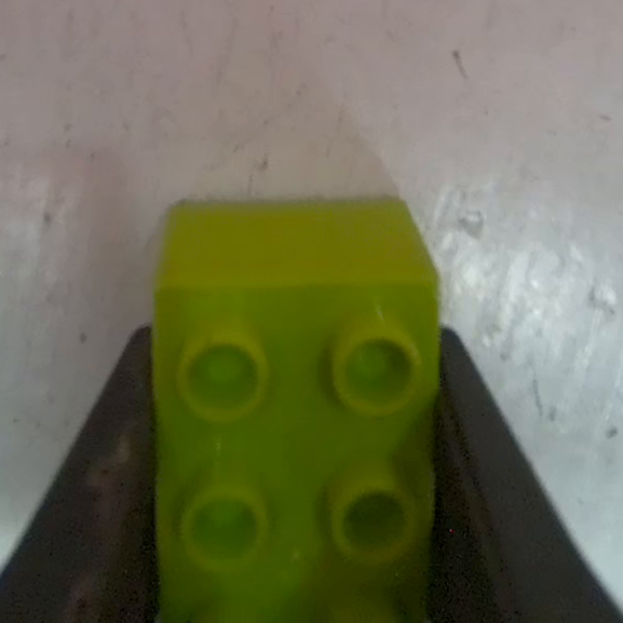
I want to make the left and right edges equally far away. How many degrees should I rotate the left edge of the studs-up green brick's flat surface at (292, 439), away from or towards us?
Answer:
Turn it away from us by 4°.
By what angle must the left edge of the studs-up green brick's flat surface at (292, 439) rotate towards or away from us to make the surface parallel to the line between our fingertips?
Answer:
Turn it away from us by 3°.
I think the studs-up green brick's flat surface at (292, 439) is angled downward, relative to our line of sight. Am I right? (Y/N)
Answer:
Y
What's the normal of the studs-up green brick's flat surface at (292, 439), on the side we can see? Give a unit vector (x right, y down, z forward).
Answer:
(0.08, 0.43, -0.90)
